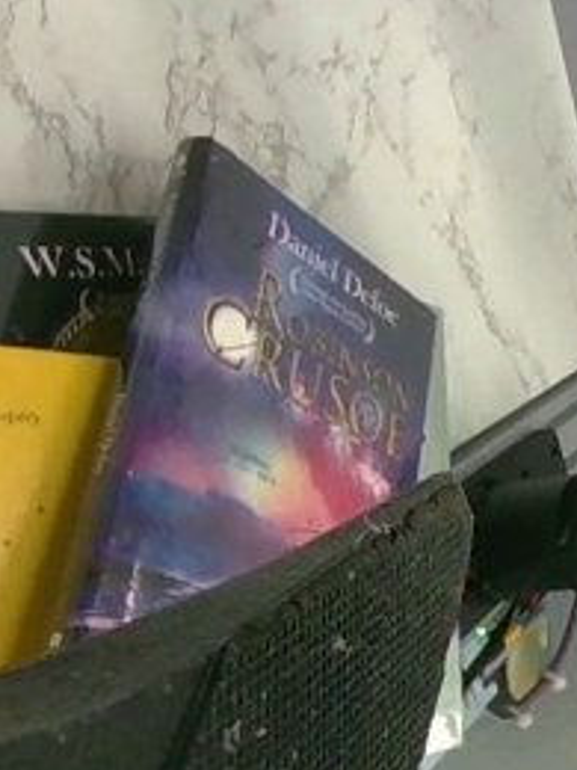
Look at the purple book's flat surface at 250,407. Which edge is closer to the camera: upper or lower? The lower edge
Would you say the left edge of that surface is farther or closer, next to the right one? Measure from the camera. Closer
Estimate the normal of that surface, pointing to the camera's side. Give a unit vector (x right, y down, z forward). (0.76, -0.15, -0.63)
